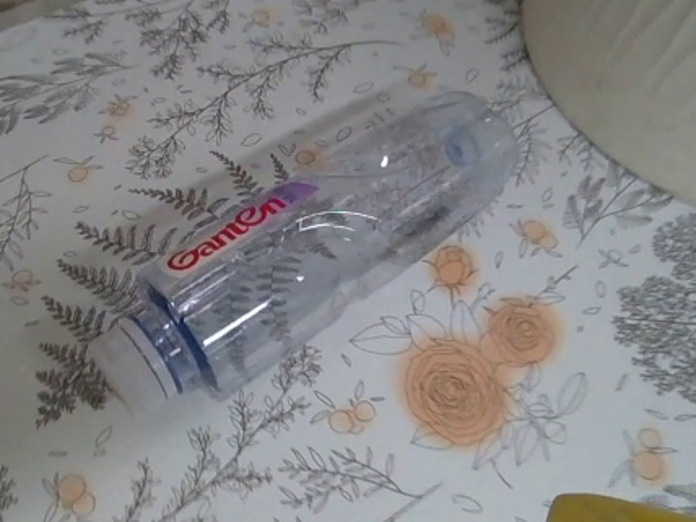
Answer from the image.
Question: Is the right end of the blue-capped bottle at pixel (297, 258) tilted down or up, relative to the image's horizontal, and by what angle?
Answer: 35 degrees up

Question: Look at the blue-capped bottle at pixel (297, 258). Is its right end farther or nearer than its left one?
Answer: Farther

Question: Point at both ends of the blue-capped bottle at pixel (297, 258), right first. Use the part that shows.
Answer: (502, 116) and (111, 387)

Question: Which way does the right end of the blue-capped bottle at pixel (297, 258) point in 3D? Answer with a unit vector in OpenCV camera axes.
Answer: x=0.74, y=-0.53, z=0.41

